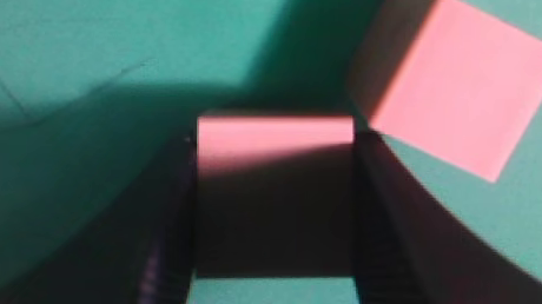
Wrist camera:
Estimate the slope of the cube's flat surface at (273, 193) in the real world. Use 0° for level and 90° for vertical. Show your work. Normal (right, down, forward): x=0.02, y=0.21, z=-0.98
Up: x=0.06, y=0.44, z=-0.89
Result: 14°.
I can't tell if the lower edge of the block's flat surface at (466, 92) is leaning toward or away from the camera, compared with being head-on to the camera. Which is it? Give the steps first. Normal (right, down, forward): x=0.05, y=0.44, z=-0.90
Result: Away.
